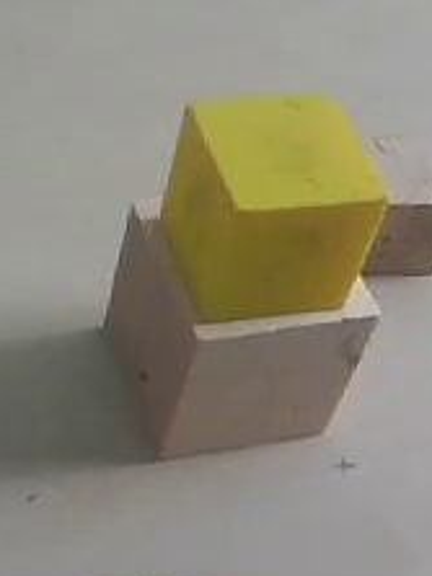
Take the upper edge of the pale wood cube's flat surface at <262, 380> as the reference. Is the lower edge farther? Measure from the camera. Yes.
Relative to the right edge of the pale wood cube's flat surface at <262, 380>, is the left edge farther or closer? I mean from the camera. Closer.
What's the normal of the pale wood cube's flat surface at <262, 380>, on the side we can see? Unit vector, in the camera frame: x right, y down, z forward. [0.35, 0.73, -0.59]
